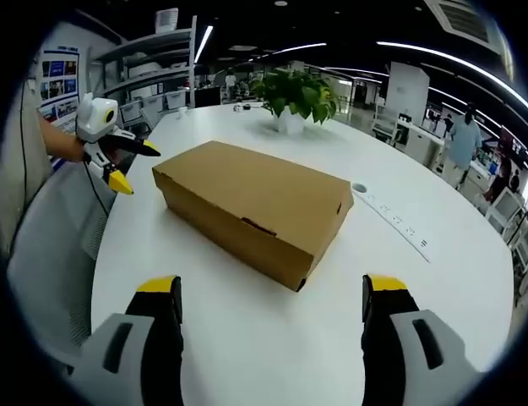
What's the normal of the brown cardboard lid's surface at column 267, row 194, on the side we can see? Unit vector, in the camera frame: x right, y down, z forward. [0.02, -0.78, -0.62]
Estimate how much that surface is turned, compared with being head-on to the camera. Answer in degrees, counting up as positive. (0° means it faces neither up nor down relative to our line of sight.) 54
